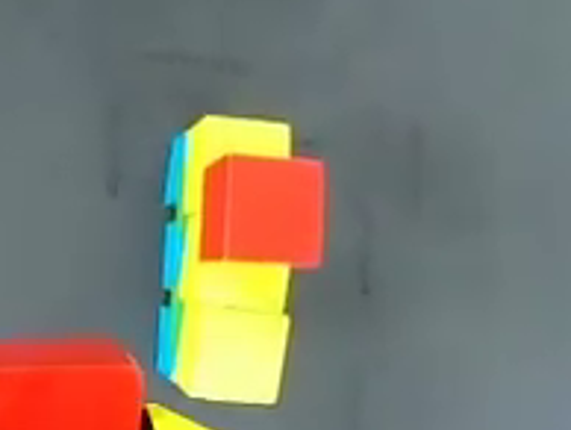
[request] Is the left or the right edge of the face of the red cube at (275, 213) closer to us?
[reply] The left edge
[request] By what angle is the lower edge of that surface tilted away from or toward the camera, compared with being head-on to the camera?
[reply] 4° toward the camera
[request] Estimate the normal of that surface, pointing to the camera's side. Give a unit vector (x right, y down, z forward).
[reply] [0.36, -0.06, -0.93]
